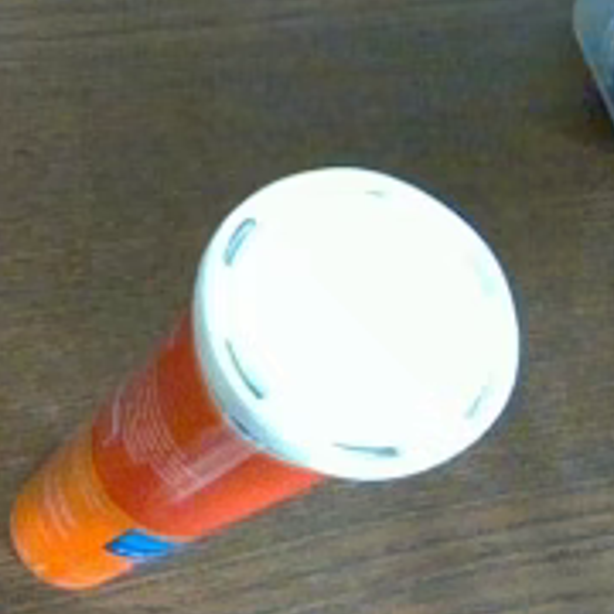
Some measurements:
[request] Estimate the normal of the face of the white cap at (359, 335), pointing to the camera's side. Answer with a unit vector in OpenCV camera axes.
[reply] x=0.37, y=-0.36, z=-0.86
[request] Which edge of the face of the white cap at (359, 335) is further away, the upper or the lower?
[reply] Upper.
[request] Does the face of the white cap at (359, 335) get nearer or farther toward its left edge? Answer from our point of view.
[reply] Nearer.
